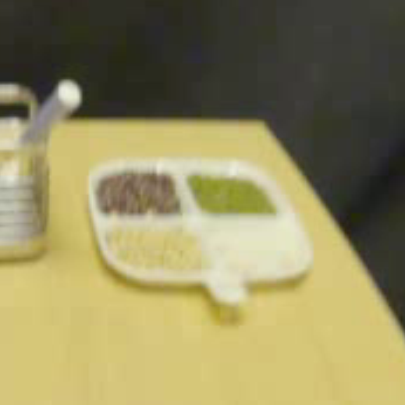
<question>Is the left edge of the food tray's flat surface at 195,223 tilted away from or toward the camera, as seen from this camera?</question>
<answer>toward the camera</answer>
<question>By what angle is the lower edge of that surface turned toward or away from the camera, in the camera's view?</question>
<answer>toward the camera by 57°</answer>
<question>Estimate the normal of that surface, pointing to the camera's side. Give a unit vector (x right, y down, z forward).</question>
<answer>x=0.12, y=-0.85, z=-0.51</answer>
